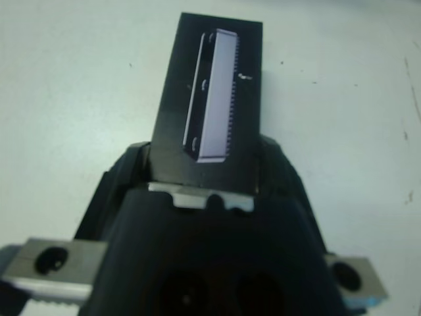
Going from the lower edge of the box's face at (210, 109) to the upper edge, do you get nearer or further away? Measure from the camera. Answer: further away
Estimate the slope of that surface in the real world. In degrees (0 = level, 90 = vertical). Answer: 7 degrees
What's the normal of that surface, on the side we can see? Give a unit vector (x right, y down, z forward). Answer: [0.05, -0.31, -0.95]
